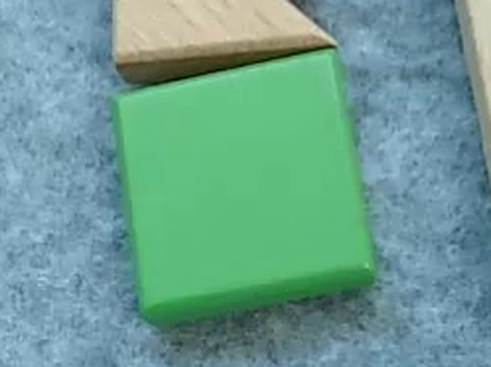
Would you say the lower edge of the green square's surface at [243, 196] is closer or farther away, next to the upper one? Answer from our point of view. closer
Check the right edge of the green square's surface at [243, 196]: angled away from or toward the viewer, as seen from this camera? toward
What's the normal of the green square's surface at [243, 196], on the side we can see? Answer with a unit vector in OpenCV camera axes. x=-0.14, y=-0.35, z=-0.93
